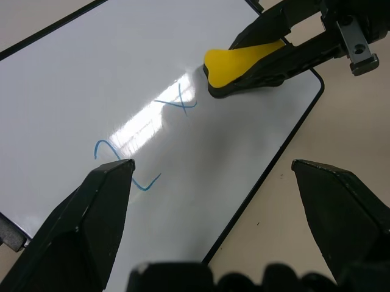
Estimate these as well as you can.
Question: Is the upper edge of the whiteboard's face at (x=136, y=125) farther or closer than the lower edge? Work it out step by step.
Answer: Normal (right, down, forward): [0.34, -0.24, -0.91]
Result: Farther.

